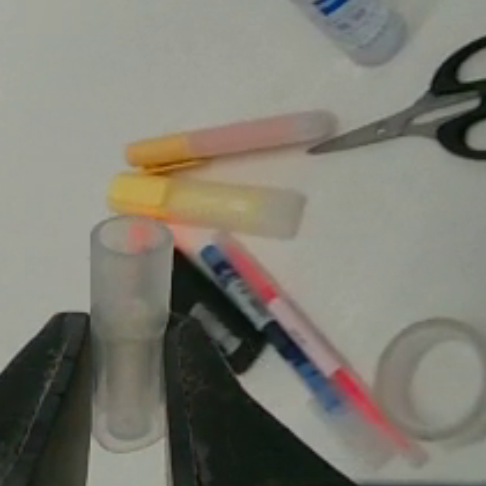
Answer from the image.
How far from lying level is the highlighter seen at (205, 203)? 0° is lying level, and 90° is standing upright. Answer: 6°.
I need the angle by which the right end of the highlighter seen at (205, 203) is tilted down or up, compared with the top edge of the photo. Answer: Down by 8°.
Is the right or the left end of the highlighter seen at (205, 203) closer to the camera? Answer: The right end.
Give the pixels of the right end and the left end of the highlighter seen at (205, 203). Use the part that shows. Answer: (302, 217) and (108, 188)
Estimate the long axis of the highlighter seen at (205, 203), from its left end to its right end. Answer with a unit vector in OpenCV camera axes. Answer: x=0.87, y=0.15, z=-0.48
